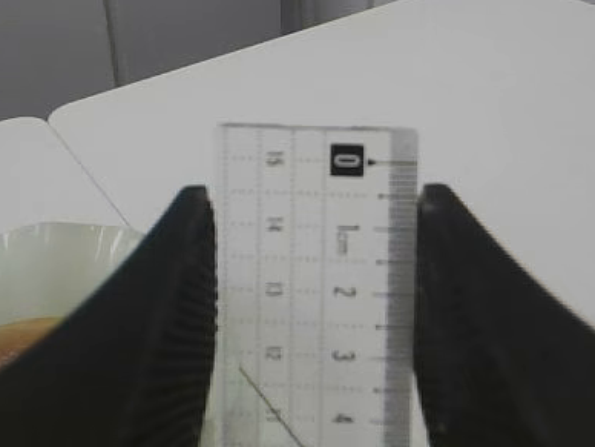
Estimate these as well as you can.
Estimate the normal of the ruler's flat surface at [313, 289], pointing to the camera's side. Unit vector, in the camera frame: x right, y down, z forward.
(-0.18, 0.30, -0.94)

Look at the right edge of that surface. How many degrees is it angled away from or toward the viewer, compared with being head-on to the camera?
10° toward the viewer

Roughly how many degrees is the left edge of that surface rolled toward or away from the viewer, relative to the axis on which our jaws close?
11° away from the viewer

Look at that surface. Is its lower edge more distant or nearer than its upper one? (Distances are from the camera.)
More distant

